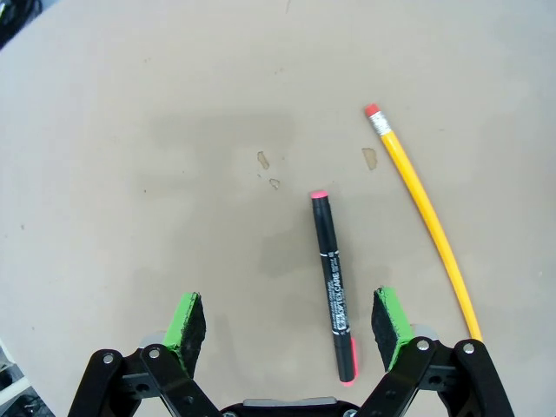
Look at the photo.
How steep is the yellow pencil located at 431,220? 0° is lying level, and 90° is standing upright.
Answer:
0 deg.
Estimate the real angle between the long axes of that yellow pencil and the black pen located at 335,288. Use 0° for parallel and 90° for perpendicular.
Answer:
21 deg.
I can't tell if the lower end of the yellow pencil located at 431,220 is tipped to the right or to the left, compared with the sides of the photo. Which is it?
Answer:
Right.
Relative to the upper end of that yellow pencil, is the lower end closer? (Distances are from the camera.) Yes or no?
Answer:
No.
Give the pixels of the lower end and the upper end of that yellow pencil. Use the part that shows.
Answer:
478,342 and 369,105
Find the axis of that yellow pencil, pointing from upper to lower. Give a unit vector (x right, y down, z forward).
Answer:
(0.54, 0.83, 0.14)
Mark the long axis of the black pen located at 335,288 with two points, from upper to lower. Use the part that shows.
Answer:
318,191 and 349,385
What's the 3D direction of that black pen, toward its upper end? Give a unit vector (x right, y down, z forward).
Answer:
(-0.20, -0.96, -0.17)
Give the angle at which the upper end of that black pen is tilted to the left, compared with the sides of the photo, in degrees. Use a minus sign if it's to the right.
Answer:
9
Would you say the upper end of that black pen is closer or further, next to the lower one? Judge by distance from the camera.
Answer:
Closer.
